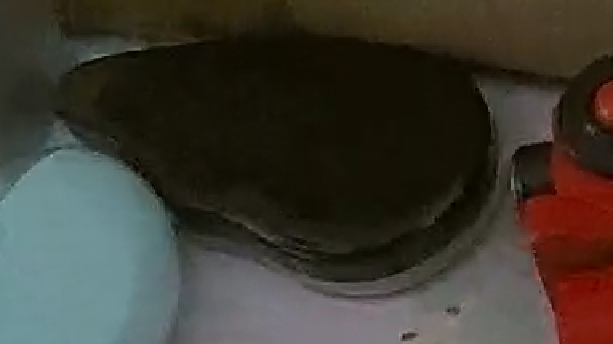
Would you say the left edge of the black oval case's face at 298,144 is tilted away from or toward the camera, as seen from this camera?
Away from the camera
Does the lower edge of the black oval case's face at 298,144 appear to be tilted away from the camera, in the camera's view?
No
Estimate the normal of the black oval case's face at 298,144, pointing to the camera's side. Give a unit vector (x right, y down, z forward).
[-0.34, -0.53, -0.77]
